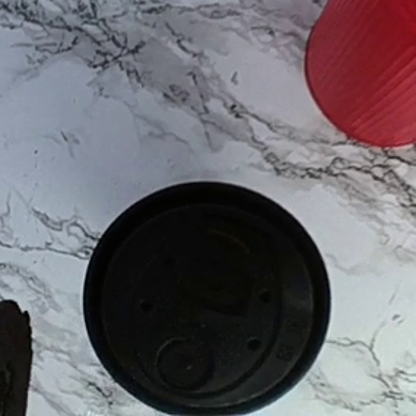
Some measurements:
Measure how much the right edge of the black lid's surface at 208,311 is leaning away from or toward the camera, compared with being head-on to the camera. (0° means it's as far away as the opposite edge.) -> 1° toward
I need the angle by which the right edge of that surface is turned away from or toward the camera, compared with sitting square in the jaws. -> 3° away
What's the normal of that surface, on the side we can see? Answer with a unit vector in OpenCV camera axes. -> (-0.02, -0.04, -1.00)
